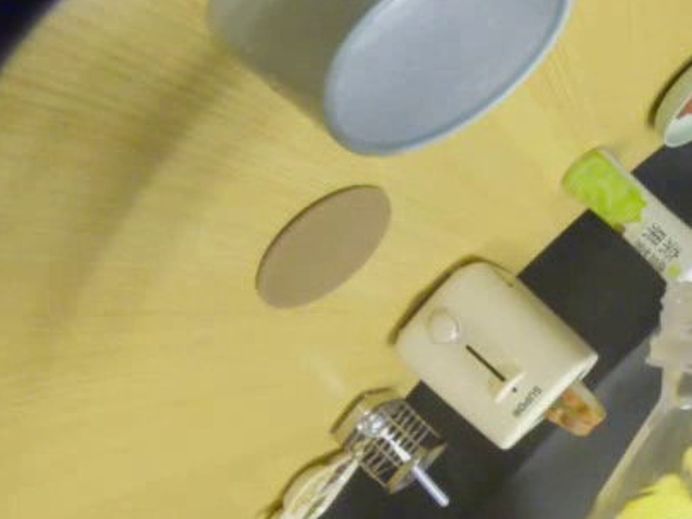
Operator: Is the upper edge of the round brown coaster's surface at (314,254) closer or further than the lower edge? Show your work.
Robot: Normal (right, down, forward): (0.51, 0.66, -0.56)
Result: closer
